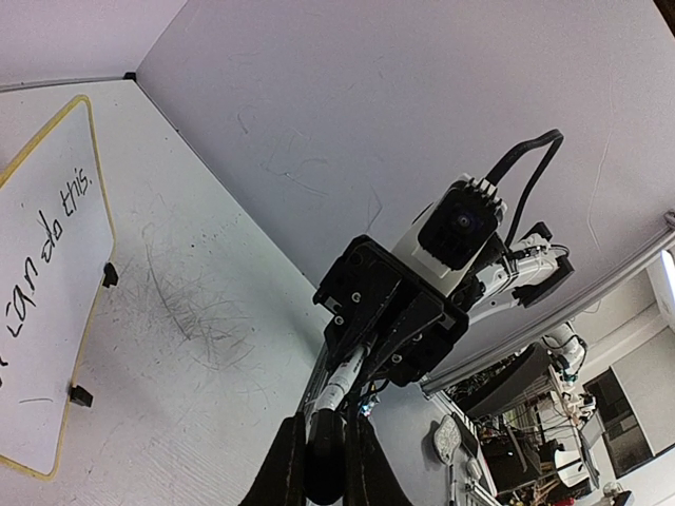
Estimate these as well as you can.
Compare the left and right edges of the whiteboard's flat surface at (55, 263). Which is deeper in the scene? Right
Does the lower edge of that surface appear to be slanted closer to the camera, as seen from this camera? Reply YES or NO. NO
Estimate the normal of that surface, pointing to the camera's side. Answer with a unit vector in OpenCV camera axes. [0.96, 0.08, 0.25]
